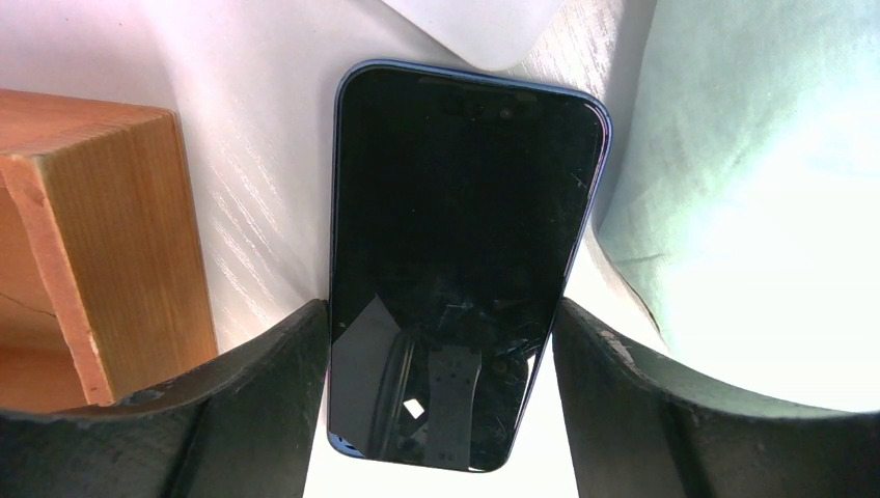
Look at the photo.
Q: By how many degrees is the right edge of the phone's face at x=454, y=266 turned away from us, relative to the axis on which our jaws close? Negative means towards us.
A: -2
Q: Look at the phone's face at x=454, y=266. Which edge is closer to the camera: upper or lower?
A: Upper
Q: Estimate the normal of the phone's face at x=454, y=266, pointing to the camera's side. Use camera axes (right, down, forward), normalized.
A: [-0.04, 0.48, -0.88]
